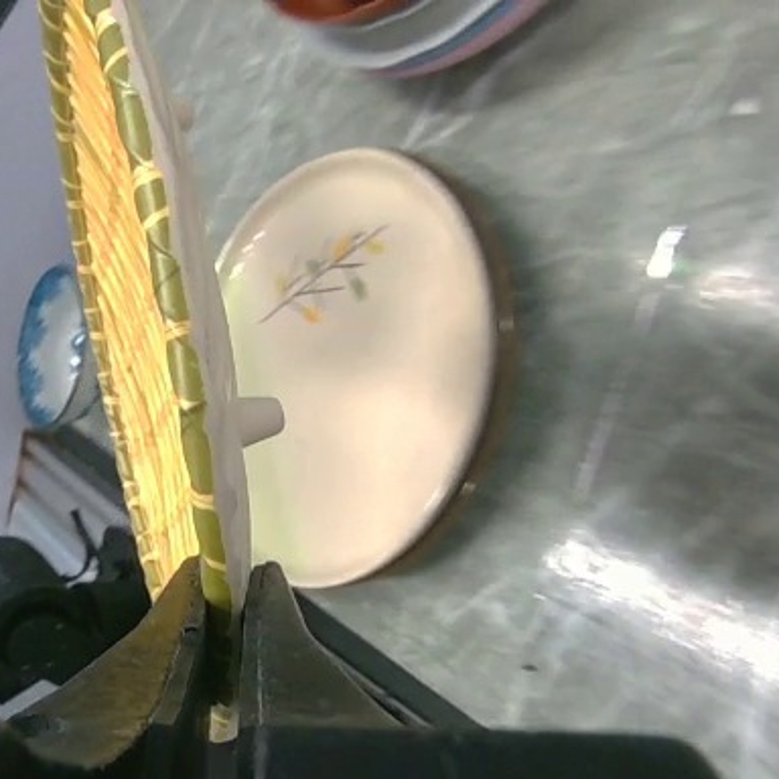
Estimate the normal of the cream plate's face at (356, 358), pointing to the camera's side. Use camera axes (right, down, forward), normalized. [-0.67, -0.13, -0.73]
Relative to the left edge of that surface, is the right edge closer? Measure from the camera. yes
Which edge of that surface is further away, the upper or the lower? the upper edge
